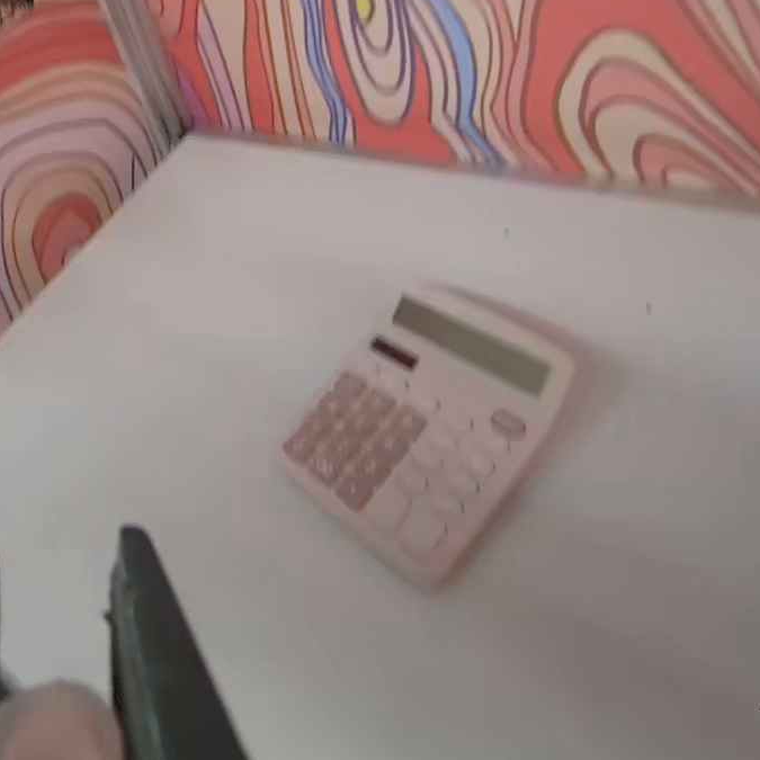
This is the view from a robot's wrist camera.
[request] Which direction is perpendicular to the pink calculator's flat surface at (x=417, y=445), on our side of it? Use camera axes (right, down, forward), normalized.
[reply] (-0.27, -0.53, -0.80)
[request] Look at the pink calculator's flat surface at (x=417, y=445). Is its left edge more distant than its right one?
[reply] yes
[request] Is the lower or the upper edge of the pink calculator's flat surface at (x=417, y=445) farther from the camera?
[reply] upper
